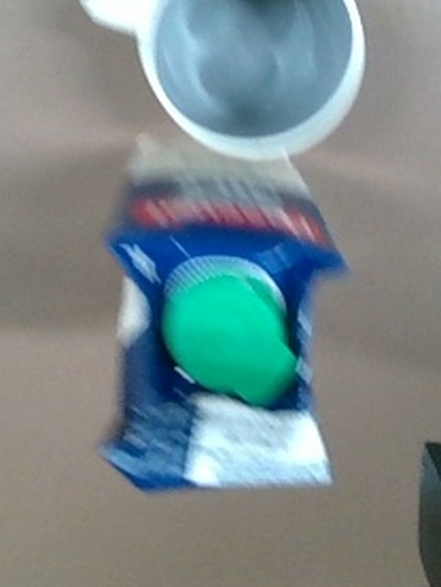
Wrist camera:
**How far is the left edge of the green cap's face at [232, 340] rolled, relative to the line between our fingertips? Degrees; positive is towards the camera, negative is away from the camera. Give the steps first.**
Normal (right, down, forward): (-0.01, 0.22, -0.98)
Line between the fingertips: (1.00, -0.02, -0.02)
Result: 0

